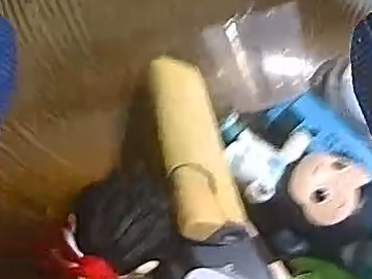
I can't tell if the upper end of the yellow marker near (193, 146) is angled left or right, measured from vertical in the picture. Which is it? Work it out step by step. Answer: Ends: upper (171, 54); lower (215, 237)
Result: left
